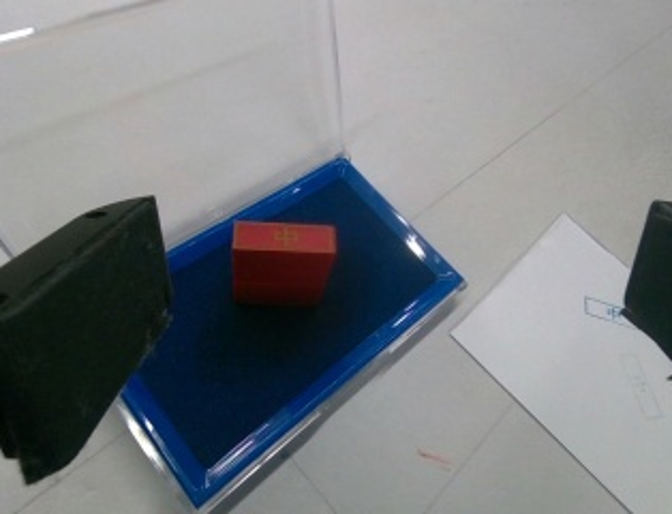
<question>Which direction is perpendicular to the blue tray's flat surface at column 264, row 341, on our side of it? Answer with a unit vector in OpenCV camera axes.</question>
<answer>(0.17, -0.50, -0.85)</answer>
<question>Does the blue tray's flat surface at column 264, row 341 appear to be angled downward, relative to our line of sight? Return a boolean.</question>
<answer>false</answer>
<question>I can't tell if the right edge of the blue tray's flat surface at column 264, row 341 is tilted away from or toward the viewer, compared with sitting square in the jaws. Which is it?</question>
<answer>away</answer>
